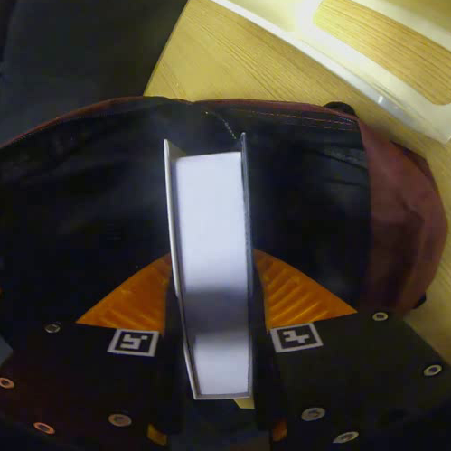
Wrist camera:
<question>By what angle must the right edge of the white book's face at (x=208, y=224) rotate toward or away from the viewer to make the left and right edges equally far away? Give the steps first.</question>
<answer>Normal (right, down, forward): (-0.05, 0.18, -0.98)
Result: Turn it away from the viewer by 6 degrees</answer>
